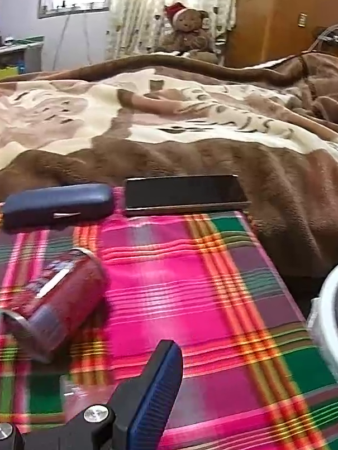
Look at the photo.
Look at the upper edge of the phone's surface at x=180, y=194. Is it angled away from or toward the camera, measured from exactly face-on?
Away from the camera.
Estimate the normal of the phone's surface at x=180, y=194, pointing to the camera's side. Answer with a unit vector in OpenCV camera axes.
(0.00, -0.79, -0.61)
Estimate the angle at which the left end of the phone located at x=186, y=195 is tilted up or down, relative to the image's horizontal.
Down by 4°.
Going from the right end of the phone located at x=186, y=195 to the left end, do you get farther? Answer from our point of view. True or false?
False.
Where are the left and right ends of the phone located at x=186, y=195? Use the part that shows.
x=124, y=200 and x=248, y=191
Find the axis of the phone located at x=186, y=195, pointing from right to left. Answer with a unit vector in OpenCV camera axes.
(-0.99, 0.09, -0.12)
